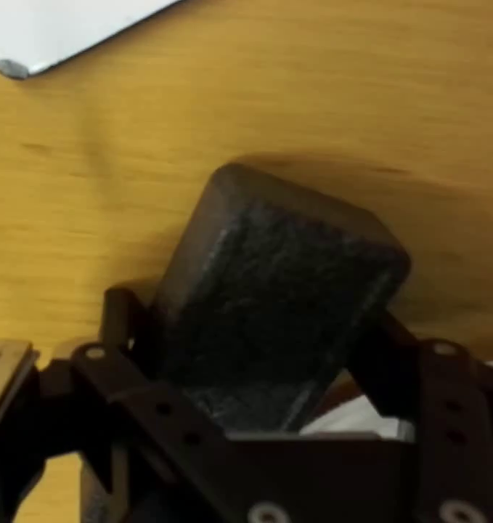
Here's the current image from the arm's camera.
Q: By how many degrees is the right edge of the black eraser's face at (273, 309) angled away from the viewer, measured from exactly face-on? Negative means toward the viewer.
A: 12
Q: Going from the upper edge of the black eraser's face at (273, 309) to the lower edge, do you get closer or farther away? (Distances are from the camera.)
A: Farther away.
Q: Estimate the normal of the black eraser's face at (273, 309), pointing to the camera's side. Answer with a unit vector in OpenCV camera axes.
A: (0.15, 0.42, -0.90)
